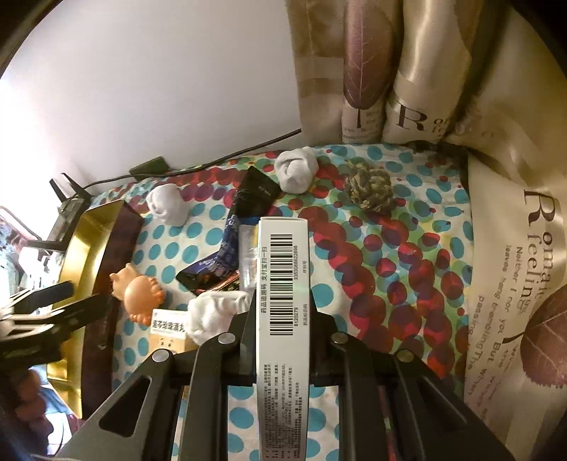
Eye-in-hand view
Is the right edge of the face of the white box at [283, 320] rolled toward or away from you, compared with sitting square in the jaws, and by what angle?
0 degrees
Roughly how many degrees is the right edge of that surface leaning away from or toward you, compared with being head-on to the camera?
away by 1 degree
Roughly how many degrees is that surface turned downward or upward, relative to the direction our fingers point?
up by 29 degrees
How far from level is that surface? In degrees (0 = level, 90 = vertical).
19 degrees
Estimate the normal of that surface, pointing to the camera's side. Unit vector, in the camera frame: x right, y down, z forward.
x=0.01, y=-0.29, z=-0.96
